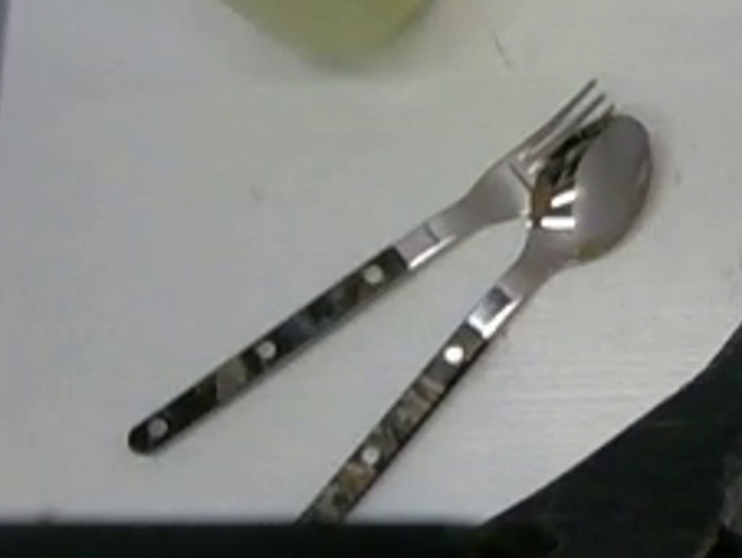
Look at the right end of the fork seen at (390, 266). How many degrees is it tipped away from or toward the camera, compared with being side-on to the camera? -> toward the camera by 5 deg
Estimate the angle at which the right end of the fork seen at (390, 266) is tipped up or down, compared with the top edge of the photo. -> up by 36 deg
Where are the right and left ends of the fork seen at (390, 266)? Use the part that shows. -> (612, 105) and (134, 450)
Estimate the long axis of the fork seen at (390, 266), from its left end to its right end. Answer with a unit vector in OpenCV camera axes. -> x=0.79, y=-0.60, z=-0.09
